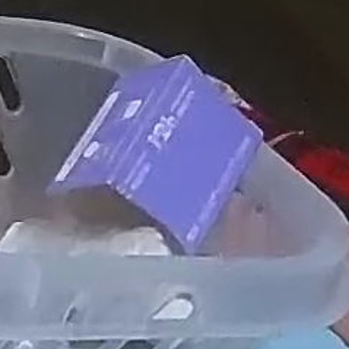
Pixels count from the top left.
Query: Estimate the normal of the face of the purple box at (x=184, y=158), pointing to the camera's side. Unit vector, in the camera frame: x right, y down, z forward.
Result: (0.52, -0.07, -0.85)
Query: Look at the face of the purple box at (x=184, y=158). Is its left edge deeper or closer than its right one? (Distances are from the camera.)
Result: closer
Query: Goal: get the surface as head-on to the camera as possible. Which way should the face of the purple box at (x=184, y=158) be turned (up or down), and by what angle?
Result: turn it down by 5 deg
